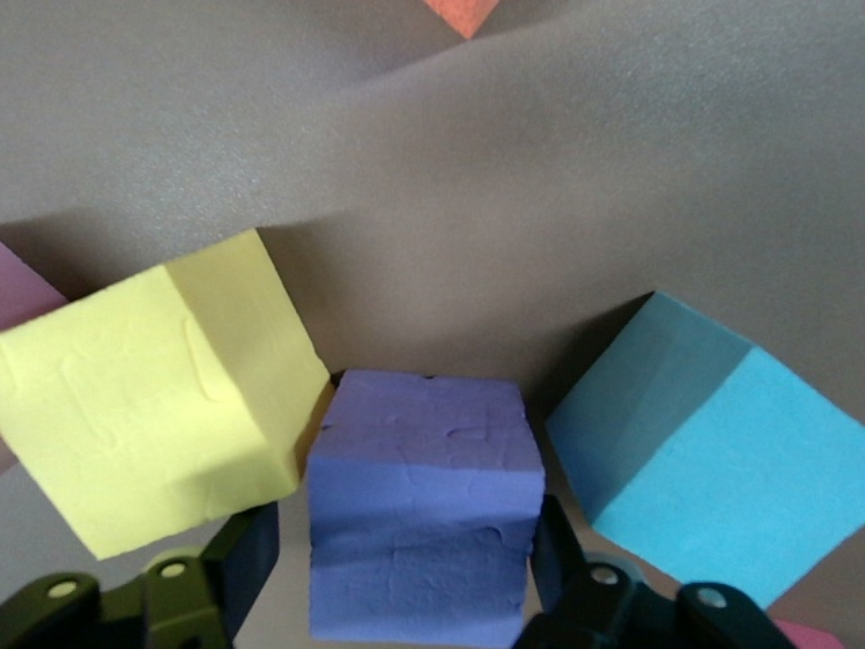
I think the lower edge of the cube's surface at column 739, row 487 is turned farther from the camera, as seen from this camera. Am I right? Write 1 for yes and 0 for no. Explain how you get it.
Normal (right, down, forward): x=-0.03, y=0.29, z=-0.96
Result: 1
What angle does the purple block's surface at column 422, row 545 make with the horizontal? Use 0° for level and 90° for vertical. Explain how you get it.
Normal (right, down, forward): x=0.01, y=0.24, z=-0.97
Up: x=-0.01, y=0.31, z=-0.95
Result: 4°.
